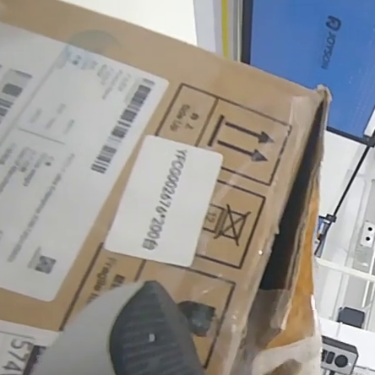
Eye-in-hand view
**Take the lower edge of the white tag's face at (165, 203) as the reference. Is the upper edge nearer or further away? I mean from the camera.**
Further away.

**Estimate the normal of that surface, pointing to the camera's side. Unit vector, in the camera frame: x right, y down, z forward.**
(-0.07, -0.54, -0.84)

